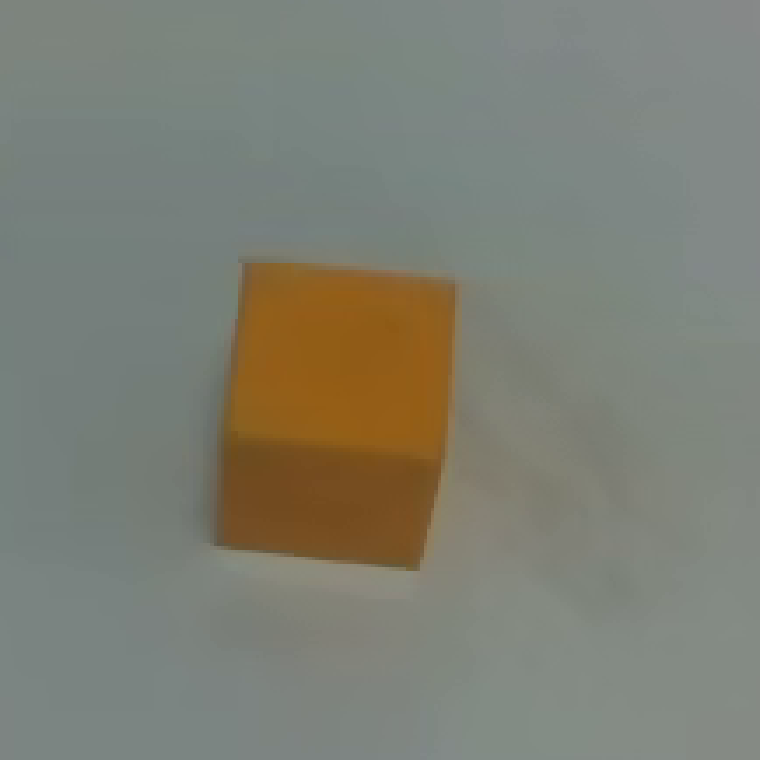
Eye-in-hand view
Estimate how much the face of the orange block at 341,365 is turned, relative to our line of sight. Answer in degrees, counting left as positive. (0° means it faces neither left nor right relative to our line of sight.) -1
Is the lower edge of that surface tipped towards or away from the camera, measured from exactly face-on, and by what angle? towards by 31°
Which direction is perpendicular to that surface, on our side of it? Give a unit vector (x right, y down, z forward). [0.03, -0.51, -0.86]
